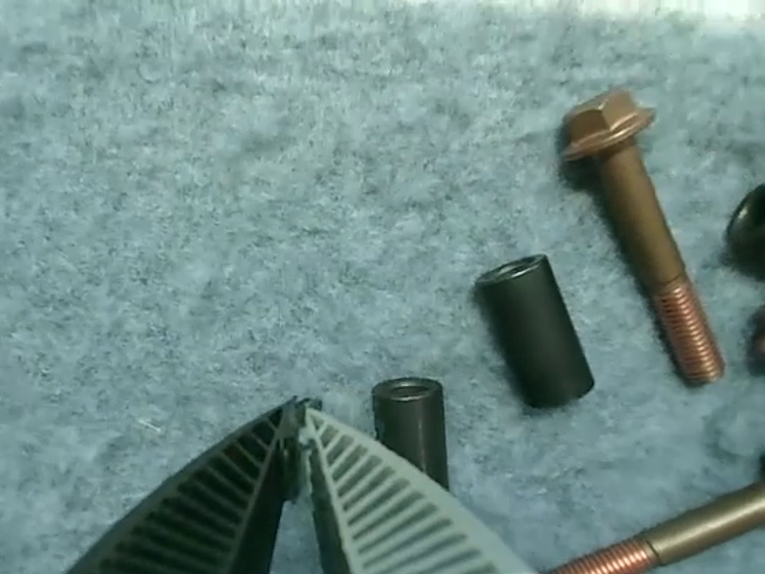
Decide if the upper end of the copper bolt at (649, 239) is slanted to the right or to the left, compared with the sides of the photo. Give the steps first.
Ends: upper (592, 99); lower (708, 382)
Result: Left
